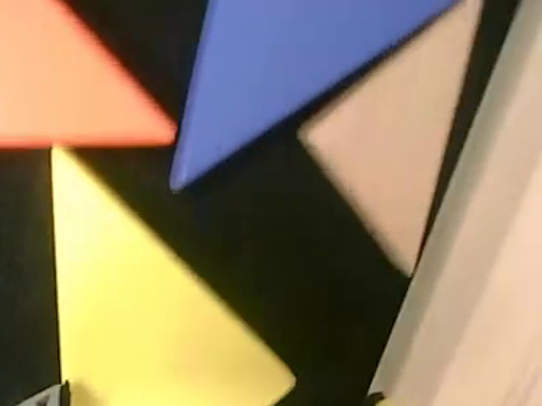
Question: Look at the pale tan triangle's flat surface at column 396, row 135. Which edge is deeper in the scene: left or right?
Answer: the right edge

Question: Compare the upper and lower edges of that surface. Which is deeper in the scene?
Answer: the lower edge

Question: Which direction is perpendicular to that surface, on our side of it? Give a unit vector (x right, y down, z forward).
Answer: [0.27, 0.22, -0.94]

